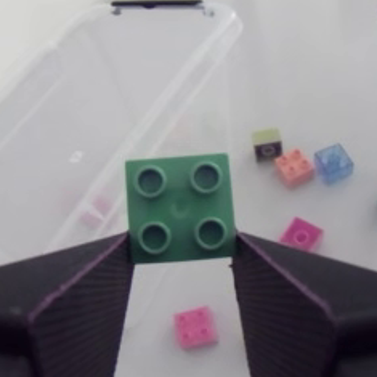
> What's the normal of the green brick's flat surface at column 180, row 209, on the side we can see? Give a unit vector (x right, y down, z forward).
x=0.02, y=-0.11, z=-0.99
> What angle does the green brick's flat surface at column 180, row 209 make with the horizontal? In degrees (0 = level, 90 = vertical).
33 degrees.
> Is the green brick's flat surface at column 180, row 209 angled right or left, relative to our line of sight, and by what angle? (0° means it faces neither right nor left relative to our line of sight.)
0 degrees.
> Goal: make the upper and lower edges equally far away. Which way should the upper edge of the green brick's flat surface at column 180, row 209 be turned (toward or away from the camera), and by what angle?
Turn it toward the camera by 3 degrees.
